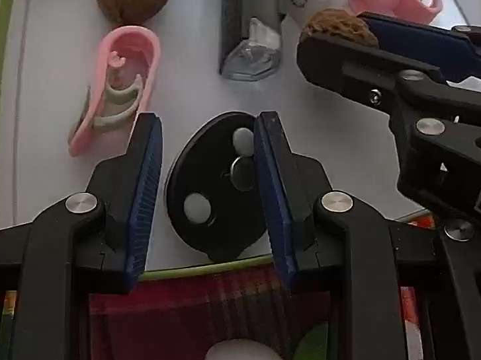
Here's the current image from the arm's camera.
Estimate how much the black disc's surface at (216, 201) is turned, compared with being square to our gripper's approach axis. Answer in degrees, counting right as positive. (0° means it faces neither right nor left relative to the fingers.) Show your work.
Normal (right, down, forward): [0.31, 0.35, -0.89]
Fingers: [-0.09, -0.61, 0.79]
Result: 13
